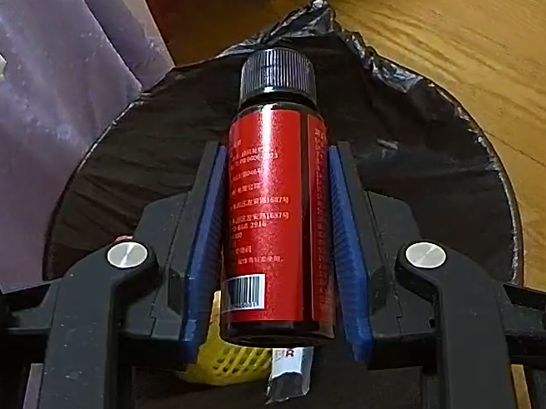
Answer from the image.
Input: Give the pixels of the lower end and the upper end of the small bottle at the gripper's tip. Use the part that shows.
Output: (278,347) and (274,47)
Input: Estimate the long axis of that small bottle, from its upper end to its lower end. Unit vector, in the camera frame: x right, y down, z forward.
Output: [0.01, 0.93, -0.37]
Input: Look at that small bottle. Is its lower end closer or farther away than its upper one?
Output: closer
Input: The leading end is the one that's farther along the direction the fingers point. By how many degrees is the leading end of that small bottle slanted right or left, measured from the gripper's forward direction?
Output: left by 1°
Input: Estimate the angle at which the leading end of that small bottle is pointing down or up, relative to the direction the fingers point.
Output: up by 34°
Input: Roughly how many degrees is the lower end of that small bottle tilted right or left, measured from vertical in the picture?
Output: right by 1°
